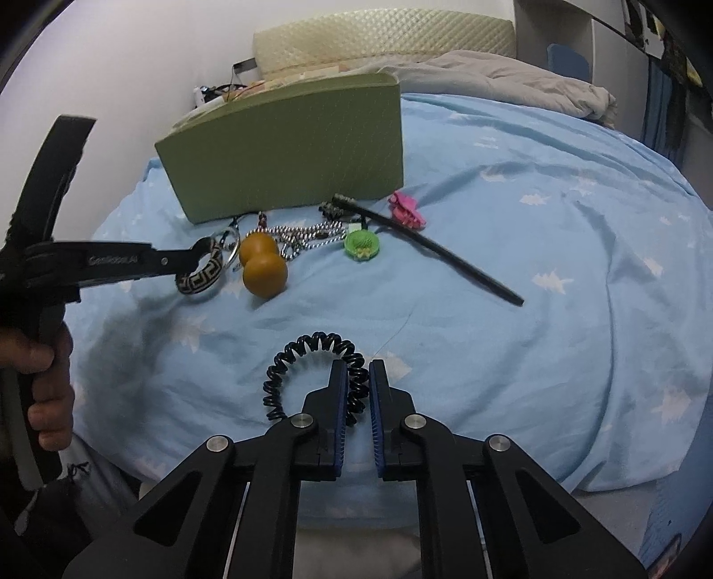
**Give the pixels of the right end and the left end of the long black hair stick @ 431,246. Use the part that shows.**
523,304 and 333,196

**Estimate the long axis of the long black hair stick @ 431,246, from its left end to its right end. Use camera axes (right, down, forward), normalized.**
[0.65, 0.52, -0.56]

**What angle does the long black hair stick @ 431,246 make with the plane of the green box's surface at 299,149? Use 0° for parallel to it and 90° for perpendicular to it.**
45 degrees.

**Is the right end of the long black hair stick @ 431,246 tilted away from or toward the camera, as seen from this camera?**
Toward.

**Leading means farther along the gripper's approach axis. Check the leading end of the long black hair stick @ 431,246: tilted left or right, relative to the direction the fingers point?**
Left.

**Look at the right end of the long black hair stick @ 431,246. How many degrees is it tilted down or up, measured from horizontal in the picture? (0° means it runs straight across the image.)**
Down by 30 degrees.

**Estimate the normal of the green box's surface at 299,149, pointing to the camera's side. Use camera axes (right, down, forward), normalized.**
[-0.07, 0.72, -0.69]

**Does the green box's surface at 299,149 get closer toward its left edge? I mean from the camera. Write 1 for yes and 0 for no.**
0

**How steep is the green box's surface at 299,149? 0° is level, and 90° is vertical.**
87 degrees.

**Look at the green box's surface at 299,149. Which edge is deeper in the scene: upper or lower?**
Lower.

